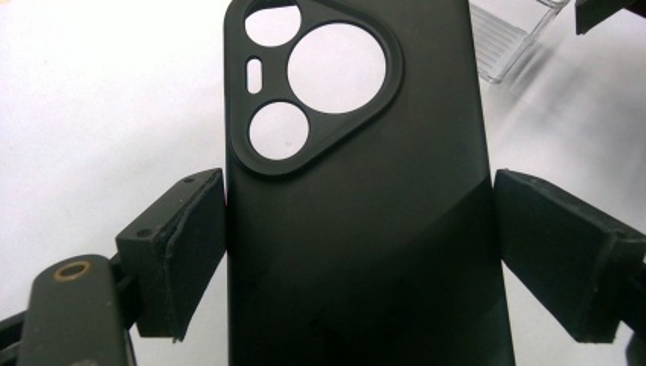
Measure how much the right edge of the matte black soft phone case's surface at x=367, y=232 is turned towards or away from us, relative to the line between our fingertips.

towards us by 2°

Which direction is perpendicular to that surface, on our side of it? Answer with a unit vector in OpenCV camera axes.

(-0.04, -0.10, -0.99)

